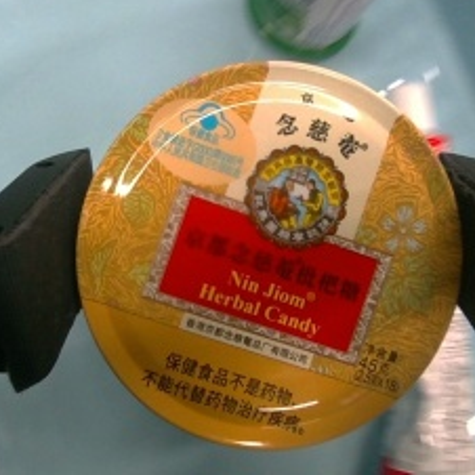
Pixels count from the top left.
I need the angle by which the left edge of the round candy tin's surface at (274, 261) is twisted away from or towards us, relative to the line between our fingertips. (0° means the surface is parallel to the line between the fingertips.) 3 degrees towards us
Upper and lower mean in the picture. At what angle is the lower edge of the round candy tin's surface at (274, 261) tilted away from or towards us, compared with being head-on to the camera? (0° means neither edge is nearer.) 6 degrees away from us
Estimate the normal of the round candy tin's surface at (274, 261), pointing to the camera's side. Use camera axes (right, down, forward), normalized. [0.06, 0.05, -1.00]
